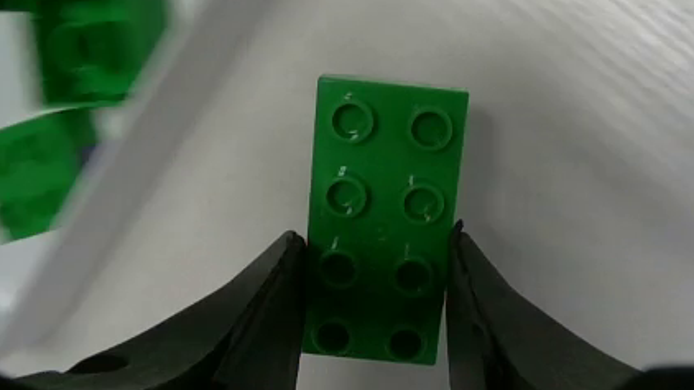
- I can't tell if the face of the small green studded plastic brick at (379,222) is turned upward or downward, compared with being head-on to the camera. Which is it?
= Downward
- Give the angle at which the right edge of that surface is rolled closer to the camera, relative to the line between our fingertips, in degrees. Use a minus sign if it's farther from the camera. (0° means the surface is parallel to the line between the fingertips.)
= 1
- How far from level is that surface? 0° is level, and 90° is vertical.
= 10°
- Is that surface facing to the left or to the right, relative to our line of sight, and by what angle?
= 3° to the left
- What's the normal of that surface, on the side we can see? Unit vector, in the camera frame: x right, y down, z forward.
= x=-0.10, y=0.17, z=-0.98
